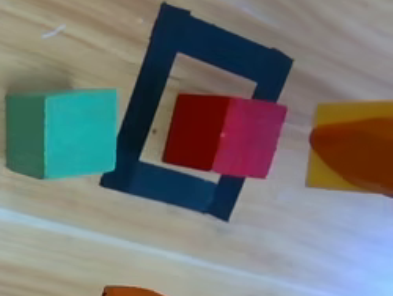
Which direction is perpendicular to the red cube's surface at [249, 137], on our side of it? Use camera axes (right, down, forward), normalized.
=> (0.65, 0.15, -0.74)
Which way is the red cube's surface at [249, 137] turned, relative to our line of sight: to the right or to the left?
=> Right
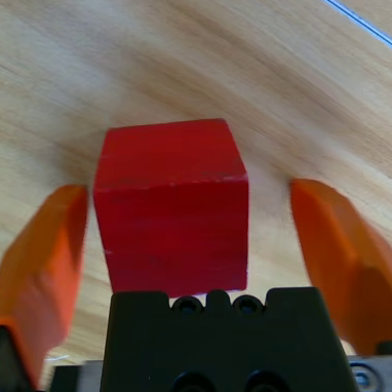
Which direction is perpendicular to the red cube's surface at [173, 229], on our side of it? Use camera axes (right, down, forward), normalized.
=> (0.12, 0.51, -0.85)
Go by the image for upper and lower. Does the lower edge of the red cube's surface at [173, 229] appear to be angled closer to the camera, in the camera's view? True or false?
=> False
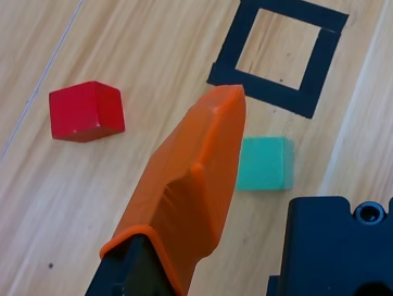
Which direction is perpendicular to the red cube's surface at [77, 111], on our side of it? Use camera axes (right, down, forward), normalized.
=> (-0.39, -0.07, -0.92)
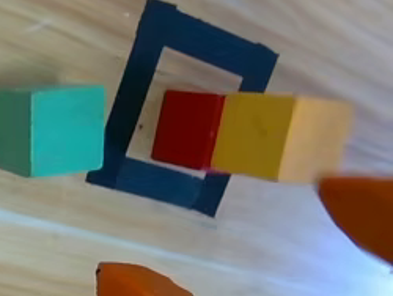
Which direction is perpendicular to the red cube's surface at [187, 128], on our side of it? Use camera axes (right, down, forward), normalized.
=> (-0.72, -0.11, -0.69)
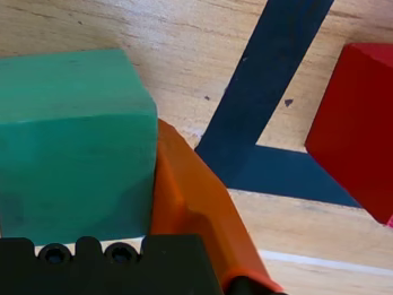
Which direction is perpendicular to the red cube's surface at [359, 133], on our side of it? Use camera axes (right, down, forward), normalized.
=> (-0.92, -0.03, -0.38)
